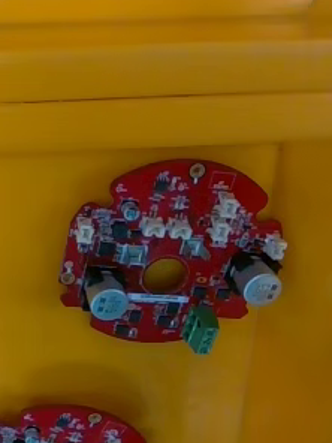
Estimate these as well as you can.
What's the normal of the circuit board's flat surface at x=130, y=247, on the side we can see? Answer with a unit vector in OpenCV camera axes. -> x=0.30, y=0.49, z=-0.82
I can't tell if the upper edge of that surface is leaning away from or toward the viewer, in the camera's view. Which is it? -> Toward
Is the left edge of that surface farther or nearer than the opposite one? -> Nearer
